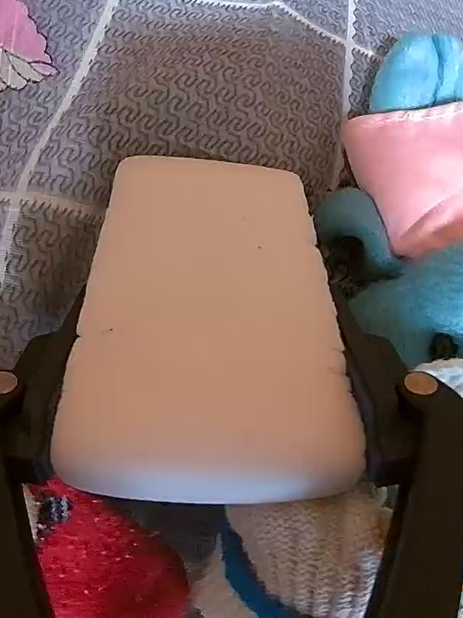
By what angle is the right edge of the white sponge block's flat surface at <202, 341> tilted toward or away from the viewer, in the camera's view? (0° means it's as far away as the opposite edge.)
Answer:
5 deg away
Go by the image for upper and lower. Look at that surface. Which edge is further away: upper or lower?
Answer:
Upper
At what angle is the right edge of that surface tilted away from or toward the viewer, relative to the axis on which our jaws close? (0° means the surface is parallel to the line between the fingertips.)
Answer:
5 deg away
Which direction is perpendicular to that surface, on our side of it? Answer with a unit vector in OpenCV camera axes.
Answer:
x=0.12, y=-0.60, z=-0.79
